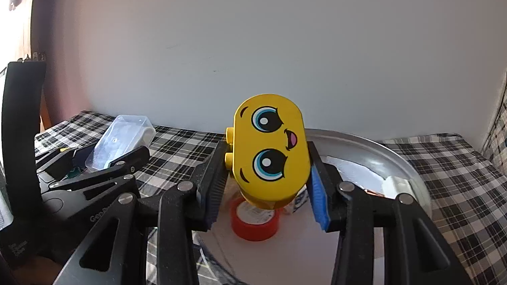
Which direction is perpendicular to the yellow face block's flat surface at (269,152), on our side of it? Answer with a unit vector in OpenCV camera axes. x=-0.01, y=-0.44, z=-0.90
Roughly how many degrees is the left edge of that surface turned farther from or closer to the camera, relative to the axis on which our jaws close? 1 degree closer
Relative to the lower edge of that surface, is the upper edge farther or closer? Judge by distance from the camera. farther
